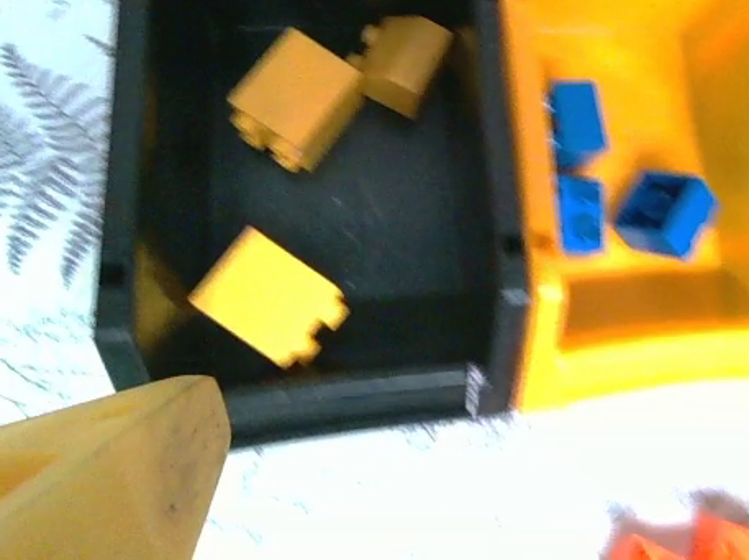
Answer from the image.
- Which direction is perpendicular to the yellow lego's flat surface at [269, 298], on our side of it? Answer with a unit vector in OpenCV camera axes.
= x=0.02, y=-0.09, z=-1.00
